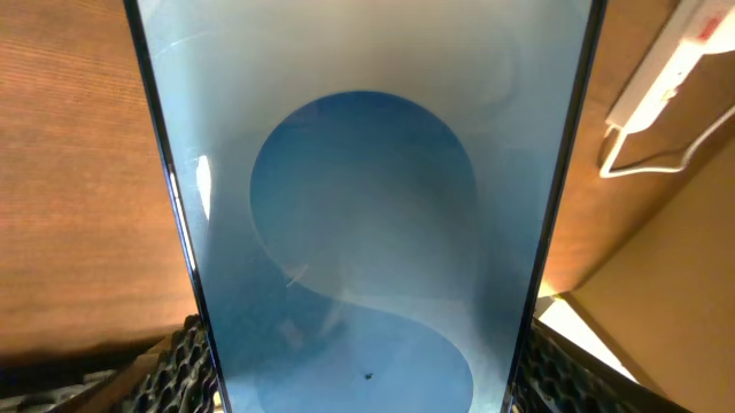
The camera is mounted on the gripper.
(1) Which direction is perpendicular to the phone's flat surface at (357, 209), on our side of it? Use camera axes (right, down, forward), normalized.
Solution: x=-0.01, y=0.38, z=-0.93
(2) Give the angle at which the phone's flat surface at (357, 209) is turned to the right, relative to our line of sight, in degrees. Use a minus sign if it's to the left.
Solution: -2
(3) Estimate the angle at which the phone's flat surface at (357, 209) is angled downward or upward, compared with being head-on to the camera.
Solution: down by 23°
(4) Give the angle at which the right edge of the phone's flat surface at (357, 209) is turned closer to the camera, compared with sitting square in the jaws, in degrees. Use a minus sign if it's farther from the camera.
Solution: 0
